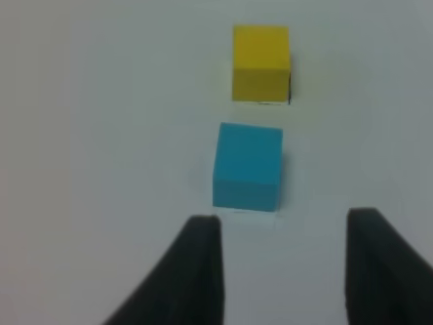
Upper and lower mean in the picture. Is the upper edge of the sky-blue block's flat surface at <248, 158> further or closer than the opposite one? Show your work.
Normal (right, down, forward): x=0.04, y=-0.51, z=-0.86
Result: Further
